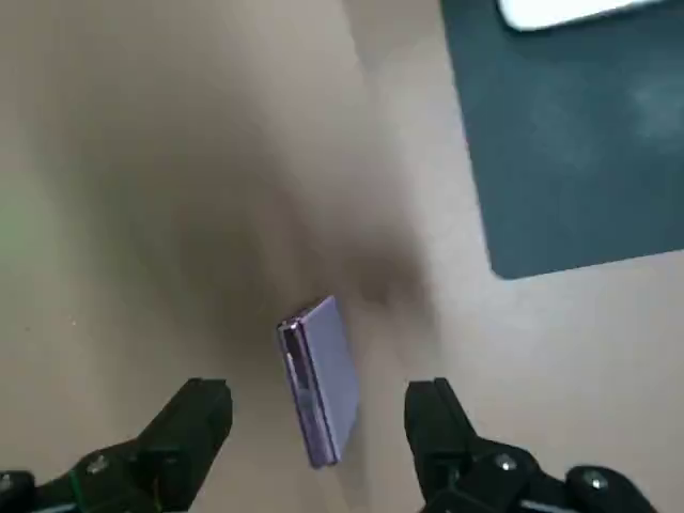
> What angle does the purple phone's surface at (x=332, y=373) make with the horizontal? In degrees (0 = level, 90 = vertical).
89 degrees
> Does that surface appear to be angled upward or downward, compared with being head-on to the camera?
Up
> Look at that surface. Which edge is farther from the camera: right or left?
The right edge
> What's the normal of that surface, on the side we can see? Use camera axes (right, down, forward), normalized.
(0.95, -0.26, -0.16)
